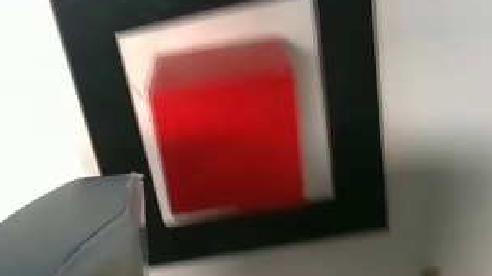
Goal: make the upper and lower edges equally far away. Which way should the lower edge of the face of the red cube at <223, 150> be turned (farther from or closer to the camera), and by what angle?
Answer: turn it closer to the camera by 21°
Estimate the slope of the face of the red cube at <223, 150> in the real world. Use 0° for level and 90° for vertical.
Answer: 1°
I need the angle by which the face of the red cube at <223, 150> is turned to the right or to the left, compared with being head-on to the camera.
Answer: to the right by 3°
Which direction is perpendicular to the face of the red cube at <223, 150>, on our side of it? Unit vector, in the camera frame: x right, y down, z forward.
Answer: [0.08, 0.34, -0.94]
